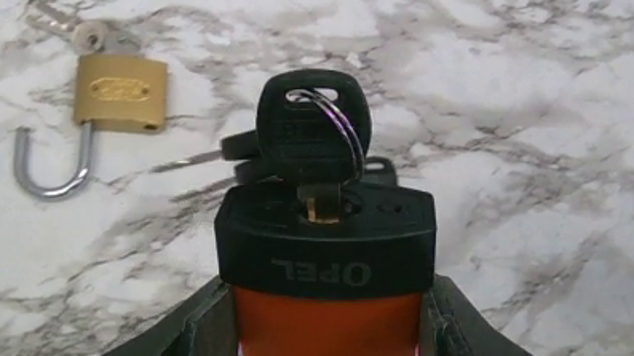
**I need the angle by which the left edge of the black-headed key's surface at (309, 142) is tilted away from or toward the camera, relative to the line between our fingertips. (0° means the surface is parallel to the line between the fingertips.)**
Away by 2 deg.

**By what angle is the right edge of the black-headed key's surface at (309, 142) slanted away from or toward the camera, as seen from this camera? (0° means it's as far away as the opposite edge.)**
Toward by 6 deg.

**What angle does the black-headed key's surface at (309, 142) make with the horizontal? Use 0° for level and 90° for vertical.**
48 deg.

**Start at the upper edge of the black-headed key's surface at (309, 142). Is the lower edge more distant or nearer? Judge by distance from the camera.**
More distant.

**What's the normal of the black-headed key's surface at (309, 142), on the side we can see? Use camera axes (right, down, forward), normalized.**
(-0.09, 0.39, -0.92)

